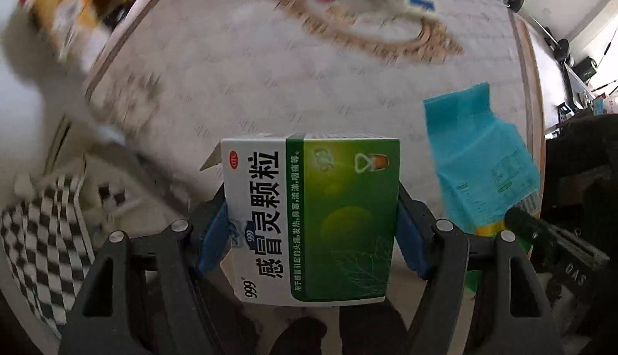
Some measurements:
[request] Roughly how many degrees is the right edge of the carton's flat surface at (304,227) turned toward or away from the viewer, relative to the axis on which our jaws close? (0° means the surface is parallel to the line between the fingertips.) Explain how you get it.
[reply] Normal (right, down, forward): [-0.05, 0.19, -0.98]
Line between the fingertips: [1.00, 0.00, 0.01]
Result: Toward by 3°
